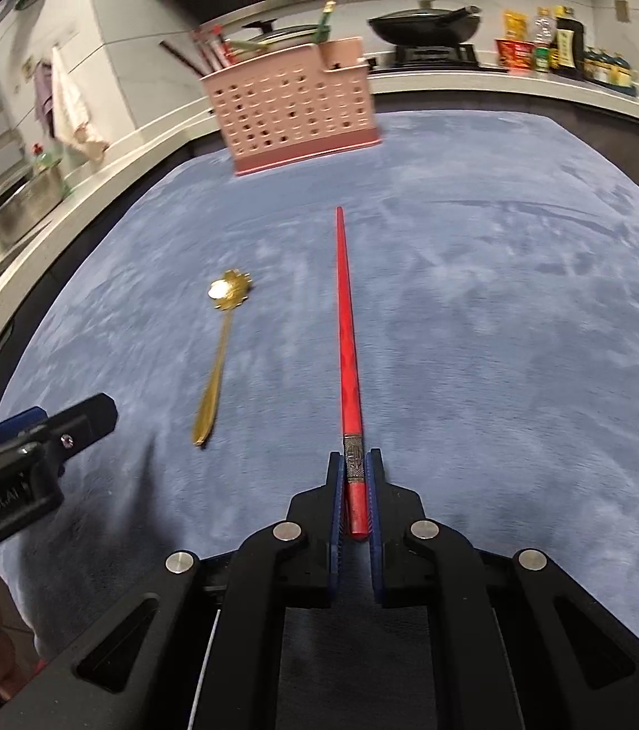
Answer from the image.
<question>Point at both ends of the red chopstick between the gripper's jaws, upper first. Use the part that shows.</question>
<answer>x=339, y=207 and x=359, y=539</answer>
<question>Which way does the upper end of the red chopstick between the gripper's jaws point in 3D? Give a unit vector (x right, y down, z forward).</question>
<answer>(0.01, -0.77, 0.64)</answer>
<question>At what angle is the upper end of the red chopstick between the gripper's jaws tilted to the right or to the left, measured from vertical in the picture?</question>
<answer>to the left by 3°</answer>
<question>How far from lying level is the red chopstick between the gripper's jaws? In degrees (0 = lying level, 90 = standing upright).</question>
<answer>2°</answer>
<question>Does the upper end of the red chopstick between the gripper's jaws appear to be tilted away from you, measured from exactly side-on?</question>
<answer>yes</answer>
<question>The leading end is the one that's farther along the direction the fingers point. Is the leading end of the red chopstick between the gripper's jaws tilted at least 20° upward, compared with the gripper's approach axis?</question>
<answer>yes</answer>
